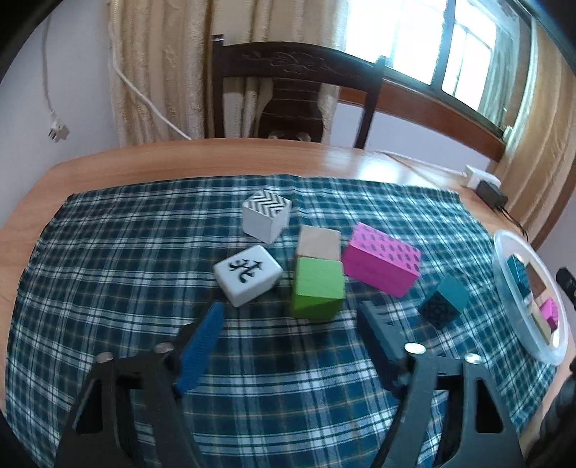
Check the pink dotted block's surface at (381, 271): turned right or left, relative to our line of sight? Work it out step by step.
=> Normal (right, down, forward): (-0.44, 0.56, -0.70)
Result: left
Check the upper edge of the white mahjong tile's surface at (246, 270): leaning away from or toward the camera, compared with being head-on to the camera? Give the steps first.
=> Normal (right, down, forward): (0.12, -0.71, -0.69)
Result: away
